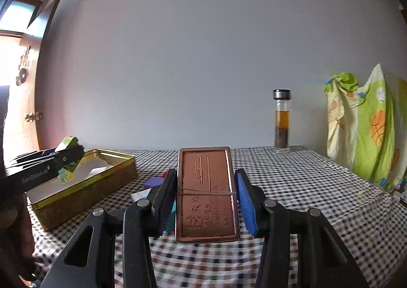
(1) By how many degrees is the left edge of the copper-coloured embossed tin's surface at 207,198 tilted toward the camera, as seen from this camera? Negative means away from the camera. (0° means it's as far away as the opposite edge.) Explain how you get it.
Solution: Normal (right, down, forward): x=-0.02, y=-0.60, z=-0.80
Result: 0
